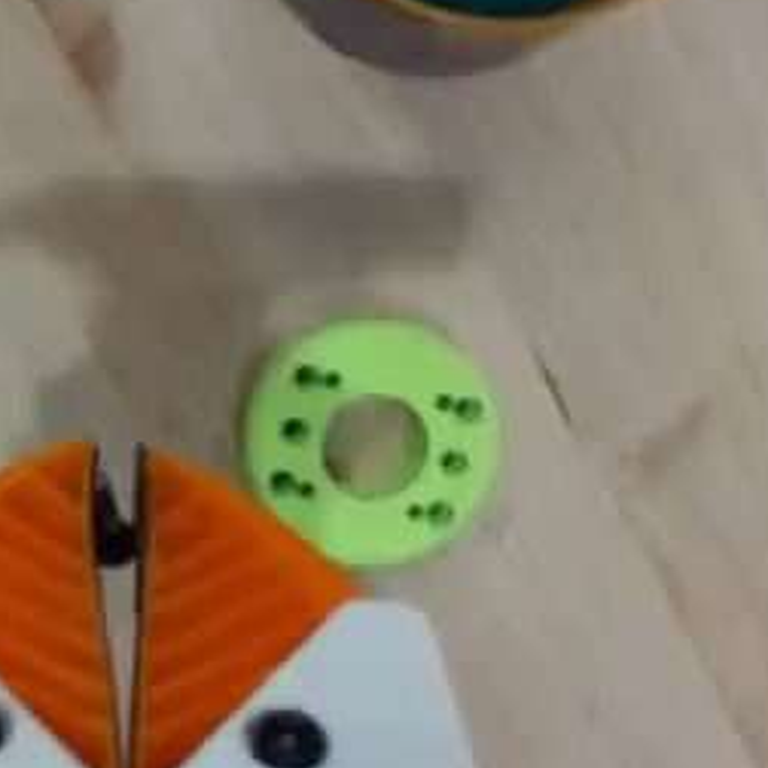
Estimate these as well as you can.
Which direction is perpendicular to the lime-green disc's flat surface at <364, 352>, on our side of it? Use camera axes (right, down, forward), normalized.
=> [0.25, 0.19, -0.95]
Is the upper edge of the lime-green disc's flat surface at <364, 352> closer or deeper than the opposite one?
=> Closer.
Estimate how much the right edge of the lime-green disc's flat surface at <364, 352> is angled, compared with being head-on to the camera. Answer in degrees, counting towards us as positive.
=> -14
